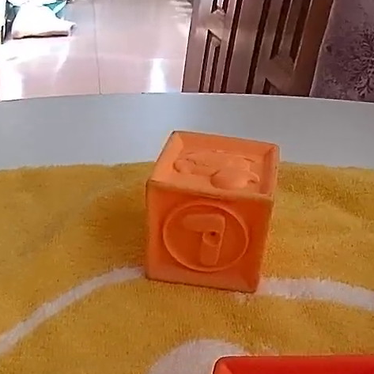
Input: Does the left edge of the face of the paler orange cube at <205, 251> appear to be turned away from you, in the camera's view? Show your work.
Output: Normal (right, down, forward): x=-0.17, y=0.43, z=-0.89
Result: Yes
